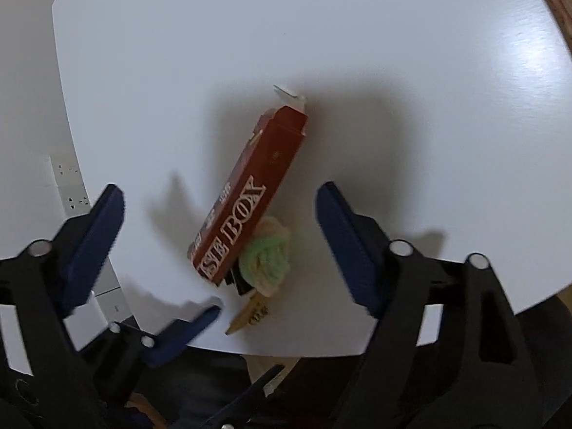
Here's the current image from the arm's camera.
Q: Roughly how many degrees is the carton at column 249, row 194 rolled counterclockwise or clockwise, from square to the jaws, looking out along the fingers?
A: clockwise by 25°
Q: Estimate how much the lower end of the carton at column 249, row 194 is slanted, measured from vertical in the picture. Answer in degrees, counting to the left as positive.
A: 28
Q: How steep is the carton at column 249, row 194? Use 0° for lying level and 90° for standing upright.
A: 13°
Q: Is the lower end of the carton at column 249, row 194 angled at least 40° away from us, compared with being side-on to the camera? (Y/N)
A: N
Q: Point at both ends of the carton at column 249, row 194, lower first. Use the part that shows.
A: column 202, row 278 and column 292, row 107
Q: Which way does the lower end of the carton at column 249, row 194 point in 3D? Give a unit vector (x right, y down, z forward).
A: x=-0.46, y=0.84, z=0.28
